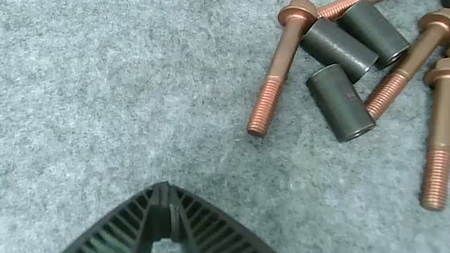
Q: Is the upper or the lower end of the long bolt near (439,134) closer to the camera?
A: Lower.
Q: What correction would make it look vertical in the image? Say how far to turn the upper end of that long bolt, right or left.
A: Turn it 3° left.
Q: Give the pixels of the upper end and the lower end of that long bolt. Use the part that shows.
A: (442,58) and (435,210)
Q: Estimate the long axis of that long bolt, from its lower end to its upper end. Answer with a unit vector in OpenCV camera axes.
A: x=0.22, y=-0.92, z=0.33
